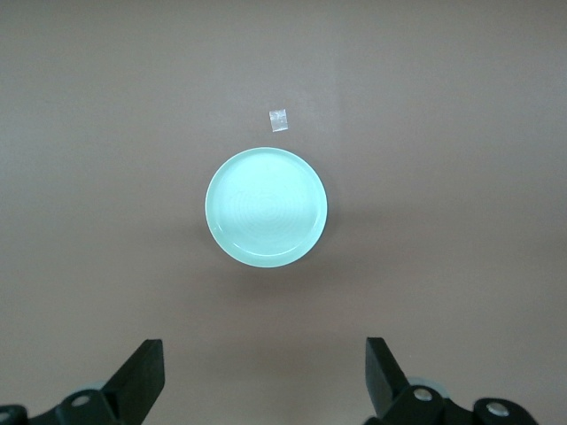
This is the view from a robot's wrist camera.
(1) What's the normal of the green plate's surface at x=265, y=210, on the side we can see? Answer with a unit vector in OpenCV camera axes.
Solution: x=-0.02, y=0.17, z=-0.99
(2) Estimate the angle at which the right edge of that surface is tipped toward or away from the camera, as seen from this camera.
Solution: 4 deg toward
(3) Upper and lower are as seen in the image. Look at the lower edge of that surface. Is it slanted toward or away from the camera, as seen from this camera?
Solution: Away
